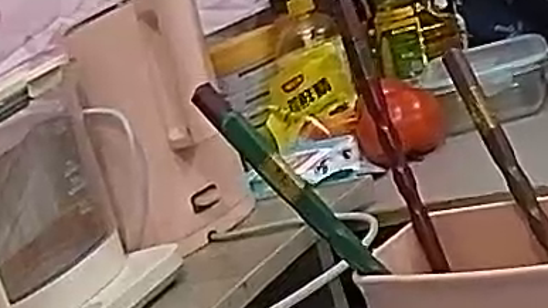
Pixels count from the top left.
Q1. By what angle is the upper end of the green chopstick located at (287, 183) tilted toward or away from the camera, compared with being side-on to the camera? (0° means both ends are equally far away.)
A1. Toward by 7 degrees

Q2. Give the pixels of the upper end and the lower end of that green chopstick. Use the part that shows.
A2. (199, 86) and (379, 279)

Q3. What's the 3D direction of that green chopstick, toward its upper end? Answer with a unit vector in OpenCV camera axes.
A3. (-0.70, -0.71, -0.09)

